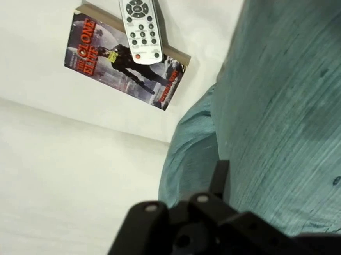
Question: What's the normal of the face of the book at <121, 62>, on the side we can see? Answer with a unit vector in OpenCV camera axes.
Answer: x=-0.19, y=0.61, z=-0.77

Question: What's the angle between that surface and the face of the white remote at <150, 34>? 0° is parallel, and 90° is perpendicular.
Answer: 11 degrees

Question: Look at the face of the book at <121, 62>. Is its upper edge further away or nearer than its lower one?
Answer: nearer

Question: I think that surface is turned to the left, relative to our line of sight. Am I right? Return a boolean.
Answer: true

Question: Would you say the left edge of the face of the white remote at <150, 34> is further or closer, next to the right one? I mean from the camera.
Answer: further

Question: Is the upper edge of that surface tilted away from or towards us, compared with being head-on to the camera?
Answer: towards

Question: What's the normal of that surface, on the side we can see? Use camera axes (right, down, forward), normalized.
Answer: x=-0.10, y=0.47, z=-0.88

